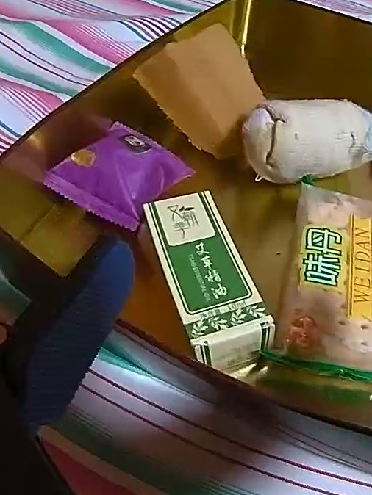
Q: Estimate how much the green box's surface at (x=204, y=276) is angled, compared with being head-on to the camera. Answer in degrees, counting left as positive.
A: 1
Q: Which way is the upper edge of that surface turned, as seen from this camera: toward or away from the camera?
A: away
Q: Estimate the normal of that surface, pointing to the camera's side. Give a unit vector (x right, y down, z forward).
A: [-0.04, -0.60, -0.80]
